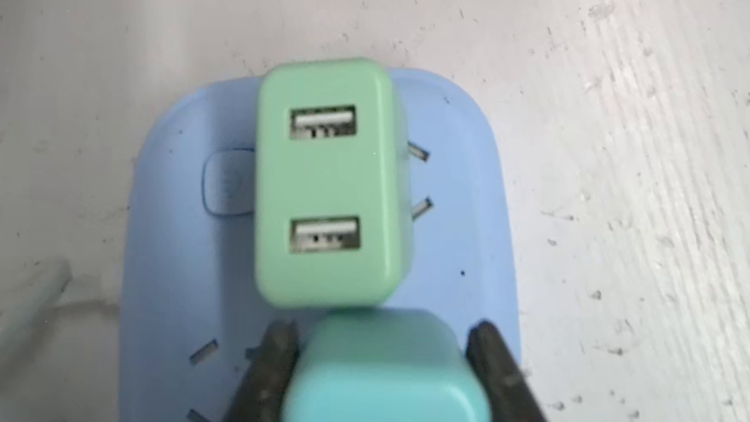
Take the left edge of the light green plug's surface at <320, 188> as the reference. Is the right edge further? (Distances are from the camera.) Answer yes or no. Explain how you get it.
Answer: Normal (right, down, forward): (-0.09, 0.03, -1.00)
Result: No.
